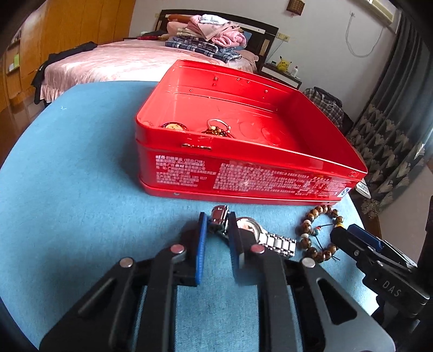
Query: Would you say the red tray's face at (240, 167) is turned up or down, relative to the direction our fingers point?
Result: down
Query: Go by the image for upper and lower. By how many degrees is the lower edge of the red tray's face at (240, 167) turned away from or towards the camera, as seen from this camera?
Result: away by 47°
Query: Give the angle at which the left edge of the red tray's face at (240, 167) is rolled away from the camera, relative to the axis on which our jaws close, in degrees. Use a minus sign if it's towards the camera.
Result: -4
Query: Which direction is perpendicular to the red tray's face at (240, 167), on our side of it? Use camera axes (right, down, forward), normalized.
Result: (0.07, 0.75, -0.65)
